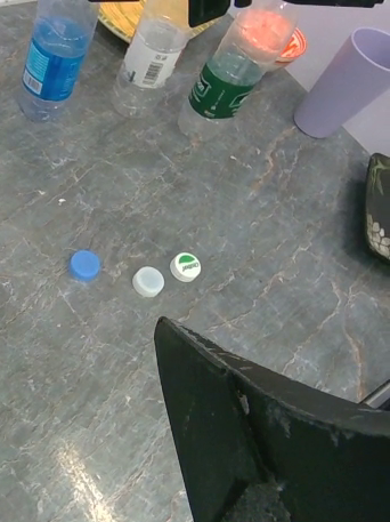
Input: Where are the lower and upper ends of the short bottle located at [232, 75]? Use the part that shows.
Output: [190, 137] and [283, 1]
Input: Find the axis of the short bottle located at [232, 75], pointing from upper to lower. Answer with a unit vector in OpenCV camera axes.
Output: [-0.49, 0.51, 0.70]
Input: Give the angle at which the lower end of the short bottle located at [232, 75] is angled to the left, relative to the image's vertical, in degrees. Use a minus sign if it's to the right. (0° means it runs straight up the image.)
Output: 35
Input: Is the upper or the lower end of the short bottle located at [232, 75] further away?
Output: the lower end
